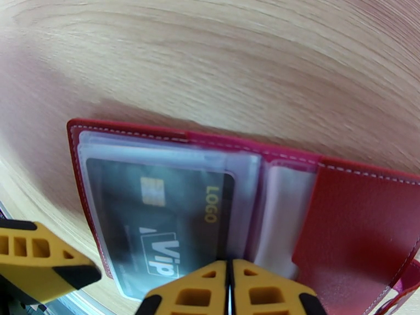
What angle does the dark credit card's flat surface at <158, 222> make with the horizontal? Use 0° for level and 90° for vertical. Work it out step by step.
Normal (right, down, forward): [-0.12, 0.36, -0.92]
Up: [-0.30, 0.35, -0.89]
Result: 10°
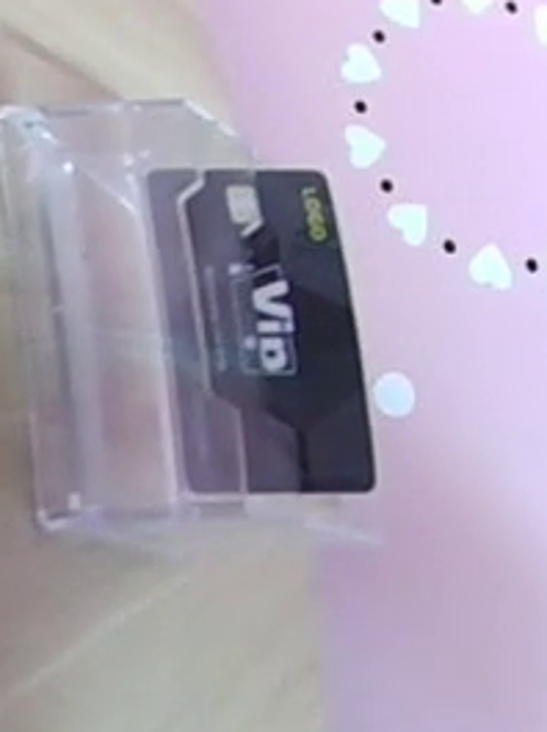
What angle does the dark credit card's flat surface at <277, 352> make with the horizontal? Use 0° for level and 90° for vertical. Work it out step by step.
Normal (right, down, forward): [0.47, -0.22, -0.85]
Up: [0.96, -0.14, -0.22]
Result: 47°
